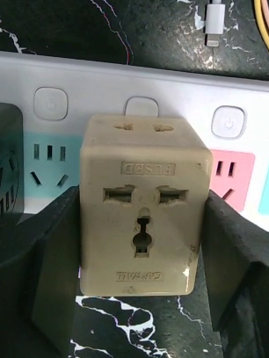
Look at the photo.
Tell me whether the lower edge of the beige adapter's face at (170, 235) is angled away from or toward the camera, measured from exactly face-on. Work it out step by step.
Normal (right, down, forward): (0.03, 0.40, -0.92)
Result: away
